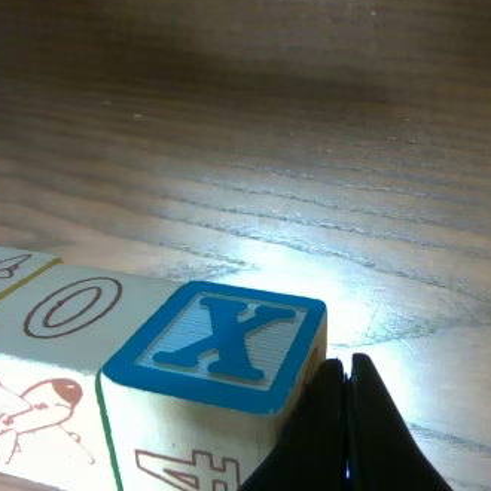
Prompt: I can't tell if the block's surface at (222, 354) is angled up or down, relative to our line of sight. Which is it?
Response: Up.

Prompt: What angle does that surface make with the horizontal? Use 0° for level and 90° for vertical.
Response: 74 degrees.

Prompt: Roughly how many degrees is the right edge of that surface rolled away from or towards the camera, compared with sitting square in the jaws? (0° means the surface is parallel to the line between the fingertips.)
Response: 0 degrees.

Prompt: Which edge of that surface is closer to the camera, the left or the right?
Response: The right edge.

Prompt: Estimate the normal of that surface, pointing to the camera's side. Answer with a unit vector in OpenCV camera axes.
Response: x=-0.08, y=-0.86, z=-0.50

